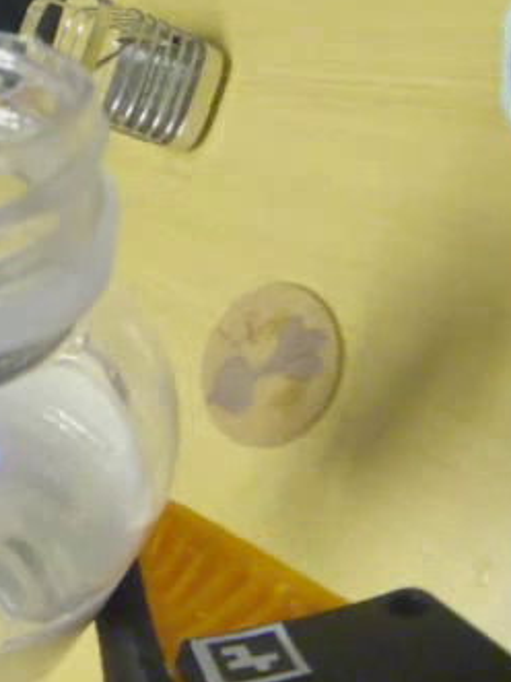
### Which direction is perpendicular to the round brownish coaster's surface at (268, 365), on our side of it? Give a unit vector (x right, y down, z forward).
[-0.65, -0.14, -0.74]

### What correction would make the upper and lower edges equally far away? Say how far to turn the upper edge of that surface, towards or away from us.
Turn it towards us by 8°.

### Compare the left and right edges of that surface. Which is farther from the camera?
The left edge.

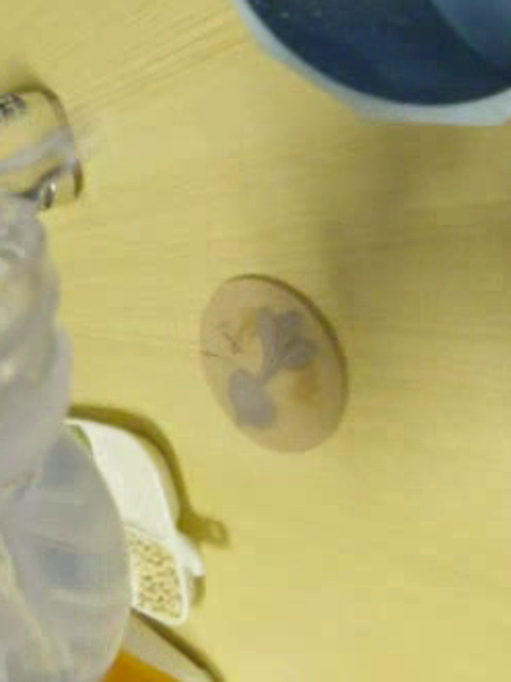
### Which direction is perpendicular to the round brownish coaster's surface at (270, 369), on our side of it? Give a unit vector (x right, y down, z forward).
[-0.69, 0.28, -0.67]

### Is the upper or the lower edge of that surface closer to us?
The upper edge.

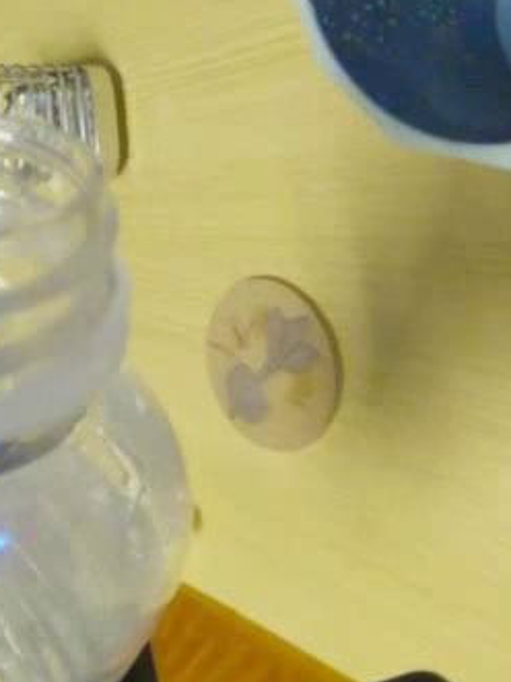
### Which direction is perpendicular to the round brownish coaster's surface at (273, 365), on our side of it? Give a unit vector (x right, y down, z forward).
[-0.75, 0.17, -0.64]

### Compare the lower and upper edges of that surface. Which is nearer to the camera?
The upper edge.

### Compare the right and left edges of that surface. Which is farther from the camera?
The left edge.

